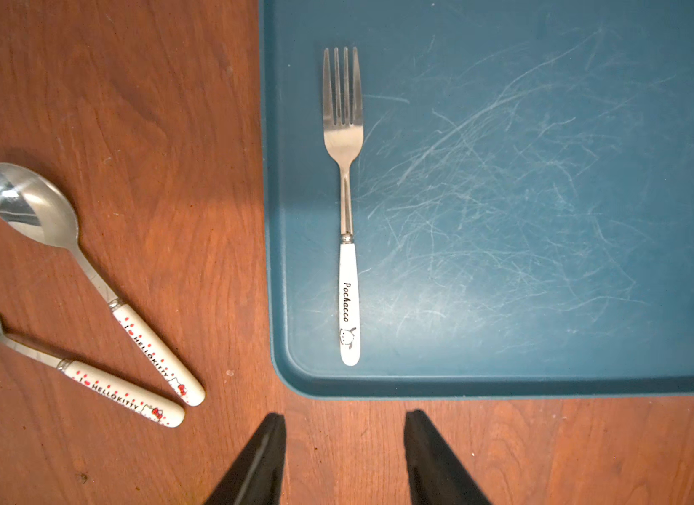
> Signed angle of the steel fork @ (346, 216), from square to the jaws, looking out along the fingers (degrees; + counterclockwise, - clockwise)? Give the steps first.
Ends: upper (340, 47); lower (350, 365)
Axis, lower to upper (right, down, forward): x=-0.03, y=-0.99, z=-0.15
Fingers: x=0.01, y=-0.44, z=0.90
Result: 2
